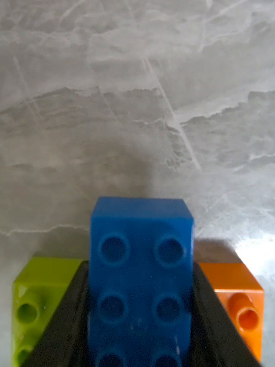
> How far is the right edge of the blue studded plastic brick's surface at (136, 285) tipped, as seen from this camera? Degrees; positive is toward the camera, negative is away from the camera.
-1
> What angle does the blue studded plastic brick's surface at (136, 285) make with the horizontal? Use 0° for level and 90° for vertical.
5 deg.
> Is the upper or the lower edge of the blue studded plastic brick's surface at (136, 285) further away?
The lower edge.
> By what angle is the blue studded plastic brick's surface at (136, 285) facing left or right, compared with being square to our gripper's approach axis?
Right by 1 deg.
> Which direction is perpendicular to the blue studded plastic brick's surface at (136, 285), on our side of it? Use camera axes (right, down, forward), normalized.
x=0.01, y=0.14, z=-0.99
